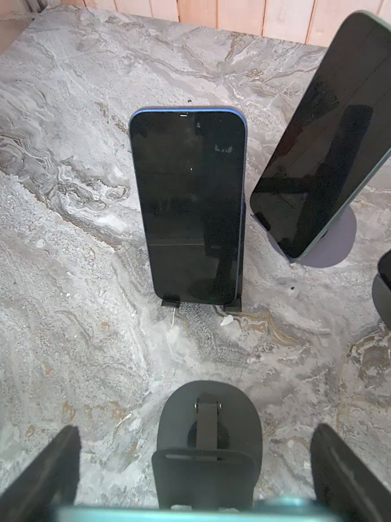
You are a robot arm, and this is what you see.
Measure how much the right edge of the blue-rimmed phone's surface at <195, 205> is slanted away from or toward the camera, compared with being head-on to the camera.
toward the camera by 10°
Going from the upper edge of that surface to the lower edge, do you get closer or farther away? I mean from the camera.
farther away
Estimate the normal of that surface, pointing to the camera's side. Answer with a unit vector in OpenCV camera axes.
x=-0.15, y=0.62, z=-0.77
